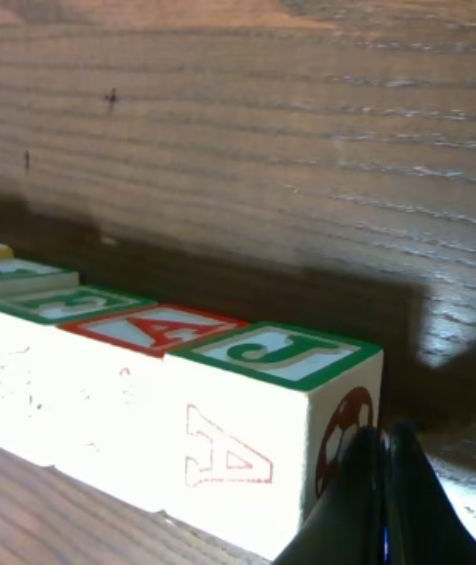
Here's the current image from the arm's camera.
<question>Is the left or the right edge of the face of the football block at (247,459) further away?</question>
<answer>The left edge</answer>
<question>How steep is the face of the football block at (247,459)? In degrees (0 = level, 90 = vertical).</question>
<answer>1°</answer>
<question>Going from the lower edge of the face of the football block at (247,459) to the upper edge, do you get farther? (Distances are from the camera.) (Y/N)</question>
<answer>N</answer>
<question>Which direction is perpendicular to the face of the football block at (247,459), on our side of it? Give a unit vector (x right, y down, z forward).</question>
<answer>(-0.63, 0.14, -0.77)</answer>
